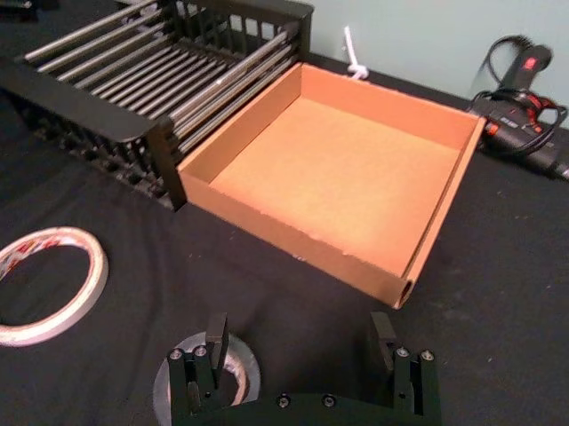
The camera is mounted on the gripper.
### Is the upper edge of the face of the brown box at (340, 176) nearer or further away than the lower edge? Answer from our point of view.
further away

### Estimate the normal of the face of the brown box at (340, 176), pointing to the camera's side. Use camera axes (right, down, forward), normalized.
[-0.02, -0.64, -0.77]

